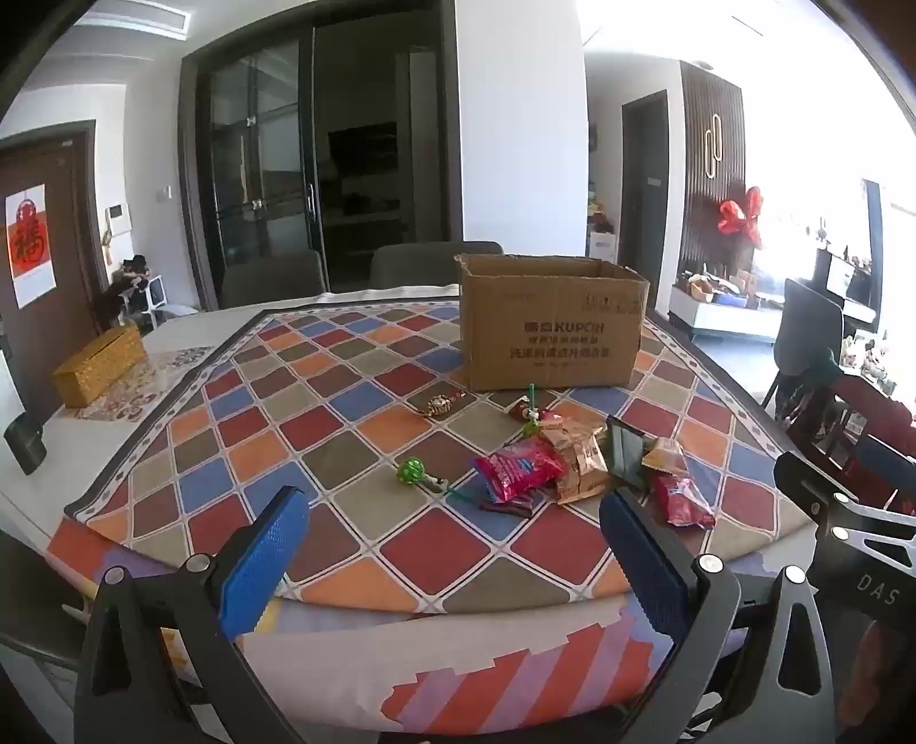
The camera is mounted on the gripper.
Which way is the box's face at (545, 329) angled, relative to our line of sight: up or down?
Down.

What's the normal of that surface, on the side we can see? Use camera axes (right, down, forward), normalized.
(0.03, 0.50, -0.87)

